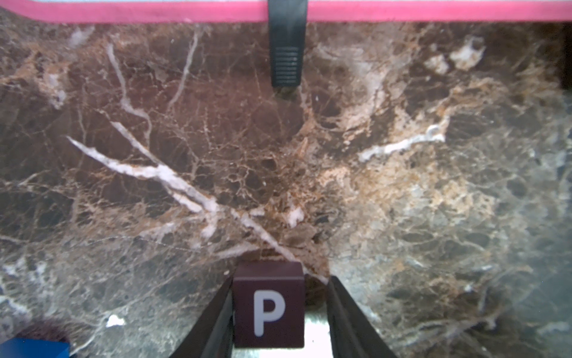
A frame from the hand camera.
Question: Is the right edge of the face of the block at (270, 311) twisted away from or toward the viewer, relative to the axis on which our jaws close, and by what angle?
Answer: 0 degrees

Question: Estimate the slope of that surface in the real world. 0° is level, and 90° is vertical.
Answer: 0 degrees

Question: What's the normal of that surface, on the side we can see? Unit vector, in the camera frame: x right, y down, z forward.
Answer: x=0.03, y=0.05, z=-1.00

